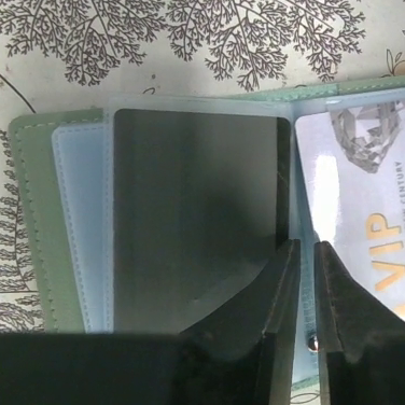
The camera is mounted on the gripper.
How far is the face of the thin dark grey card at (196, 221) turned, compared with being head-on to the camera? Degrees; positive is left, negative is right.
-4
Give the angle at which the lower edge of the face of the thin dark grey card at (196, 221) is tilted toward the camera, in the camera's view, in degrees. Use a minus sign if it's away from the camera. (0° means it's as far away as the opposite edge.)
-7
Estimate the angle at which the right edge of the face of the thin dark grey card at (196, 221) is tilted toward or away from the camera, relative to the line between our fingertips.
18 deg away
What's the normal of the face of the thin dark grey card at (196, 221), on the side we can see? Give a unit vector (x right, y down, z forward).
(0.08, 0.08, -0.99)
